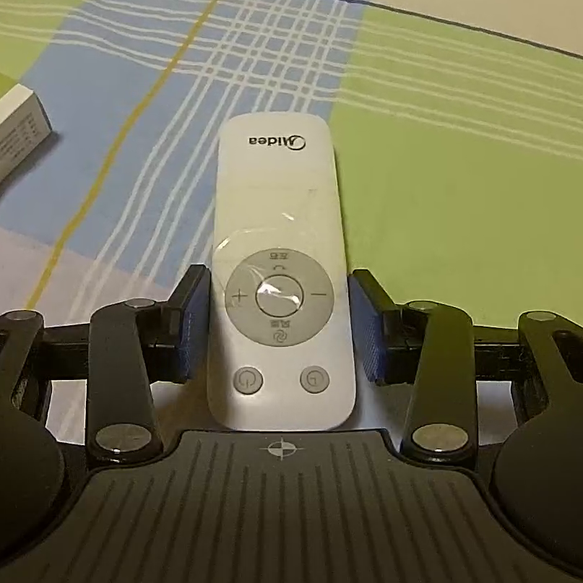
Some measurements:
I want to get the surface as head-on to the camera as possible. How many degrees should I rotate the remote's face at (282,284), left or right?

0°

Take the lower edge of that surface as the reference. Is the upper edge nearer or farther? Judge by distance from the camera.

Farther

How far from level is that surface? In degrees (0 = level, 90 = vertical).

2°

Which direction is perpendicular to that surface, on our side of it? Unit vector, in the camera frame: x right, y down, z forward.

[0.02, -0.43, -0.90]

